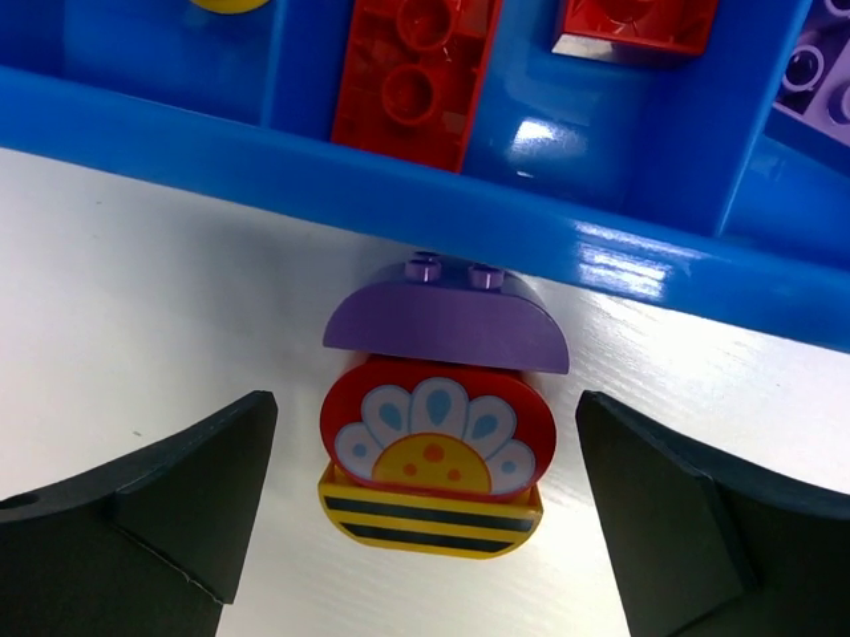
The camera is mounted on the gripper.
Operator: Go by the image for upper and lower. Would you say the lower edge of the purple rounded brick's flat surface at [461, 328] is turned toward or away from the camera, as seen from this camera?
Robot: Away
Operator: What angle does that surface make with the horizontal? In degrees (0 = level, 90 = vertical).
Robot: 3 degrees
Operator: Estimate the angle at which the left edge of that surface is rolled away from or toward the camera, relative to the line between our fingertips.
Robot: 3 degrees away
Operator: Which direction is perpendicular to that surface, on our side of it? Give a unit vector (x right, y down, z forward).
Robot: [-0.06, 0.22, -0.97]
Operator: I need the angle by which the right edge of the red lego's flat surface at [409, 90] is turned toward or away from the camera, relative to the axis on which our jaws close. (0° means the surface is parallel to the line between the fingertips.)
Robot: 3 degrees toward
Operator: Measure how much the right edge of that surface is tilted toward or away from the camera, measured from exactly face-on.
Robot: 5 degrees toward
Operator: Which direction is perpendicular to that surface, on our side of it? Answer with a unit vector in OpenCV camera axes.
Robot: [-0.07, 0.24, -0.97]
